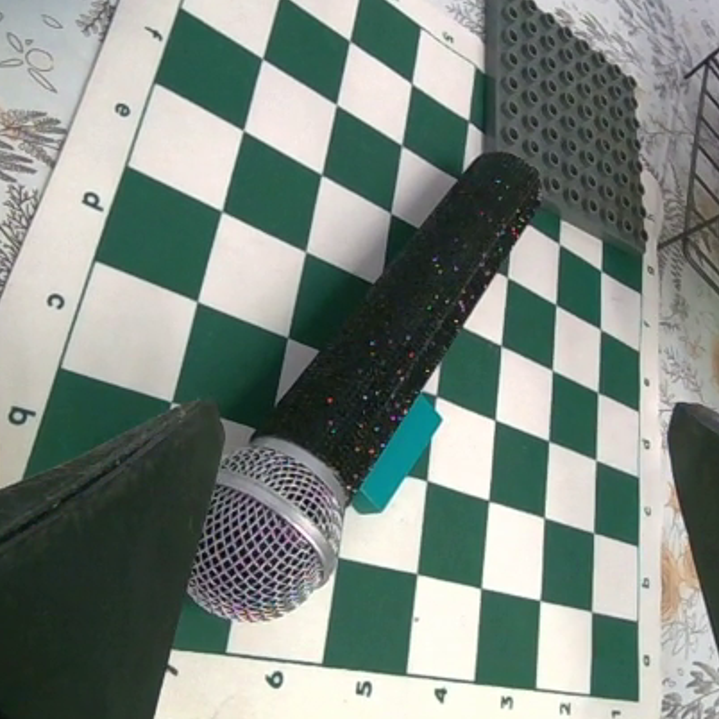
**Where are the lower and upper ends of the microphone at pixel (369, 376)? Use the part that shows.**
(212, 614) and (517, 156)

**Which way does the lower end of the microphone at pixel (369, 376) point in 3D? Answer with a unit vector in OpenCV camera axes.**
x=-0.46, y=0.66, z=-0.60

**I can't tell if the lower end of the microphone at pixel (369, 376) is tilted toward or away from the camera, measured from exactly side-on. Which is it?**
Toward.

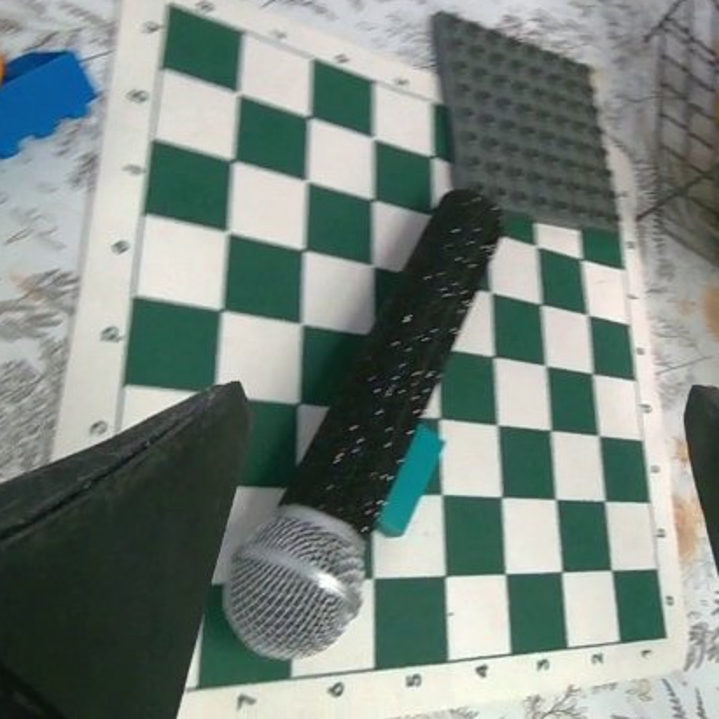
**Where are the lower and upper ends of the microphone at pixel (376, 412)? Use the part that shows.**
(261, 655) and (479, 194)

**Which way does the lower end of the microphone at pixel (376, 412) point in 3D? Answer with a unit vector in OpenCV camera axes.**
x=-0.39, y=0.77, z=-0.50

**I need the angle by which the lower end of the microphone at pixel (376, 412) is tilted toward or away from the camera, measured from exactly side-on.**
Toward by 30 degrees.

